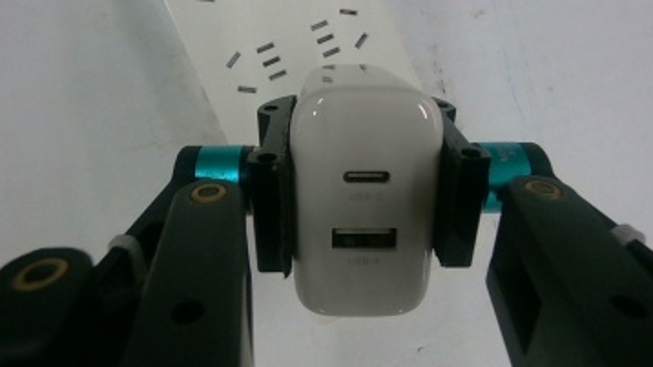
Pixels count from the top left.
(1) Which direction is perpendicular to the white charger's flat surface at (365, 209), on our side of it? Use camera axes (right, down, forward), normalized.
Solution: [-0.04, 0.36, -0.93]
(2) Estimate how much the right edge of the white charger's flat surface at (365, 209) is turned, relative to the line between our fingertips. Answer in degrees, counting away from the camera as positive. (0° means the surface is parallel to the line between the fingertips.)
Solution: -3
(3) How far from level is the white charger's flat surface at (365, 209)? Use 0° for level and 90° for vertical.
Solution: 21°.
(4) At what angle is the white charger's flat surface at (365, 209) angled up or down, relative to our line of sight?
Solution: Down by 25°.
